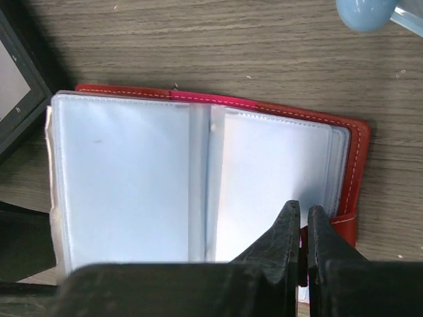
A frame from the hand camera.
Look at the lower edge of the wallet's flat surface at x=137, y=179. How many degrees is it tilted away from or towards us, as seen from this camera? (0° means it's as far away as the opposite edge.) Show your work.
Normal (right, down, forward): [-0.03, 0.20, -0.98]
Result: away from us by 15°
